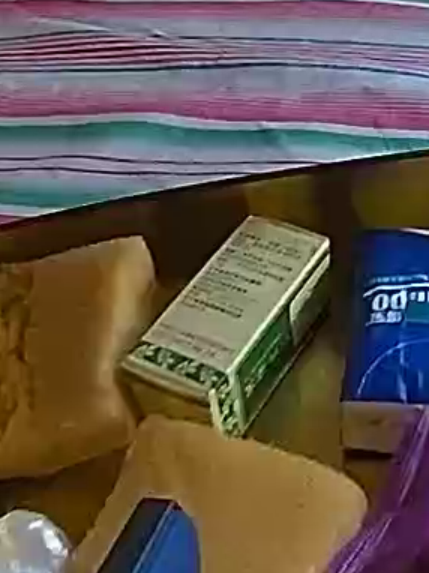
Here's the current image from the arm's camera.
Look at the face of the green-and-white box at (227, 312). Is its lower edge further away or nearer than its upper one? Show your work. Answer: Normal (right, down, forward): (-0.12, -0.72, -0.69)
Result: nearer
